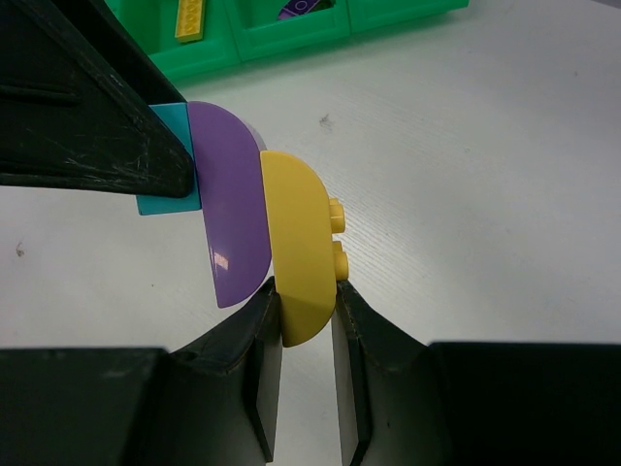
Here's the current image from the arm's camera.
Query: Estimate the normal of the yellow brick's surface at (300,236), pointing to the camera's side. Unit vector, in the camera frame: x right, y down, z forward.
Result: x=0.06, y=0.15, z=-0.99
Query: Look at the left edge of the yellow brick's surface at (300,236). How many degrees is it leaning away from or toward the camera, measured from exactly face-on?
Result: toward by 2°
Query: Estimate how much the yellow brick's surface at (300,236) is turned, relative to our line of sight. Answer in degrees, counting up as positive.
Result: -9
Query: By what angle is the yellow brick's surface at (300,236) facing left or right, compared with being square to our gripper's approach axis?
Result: right by 5°
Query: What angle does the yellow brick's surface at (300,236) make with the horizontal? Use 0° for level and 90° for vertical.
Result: 32°
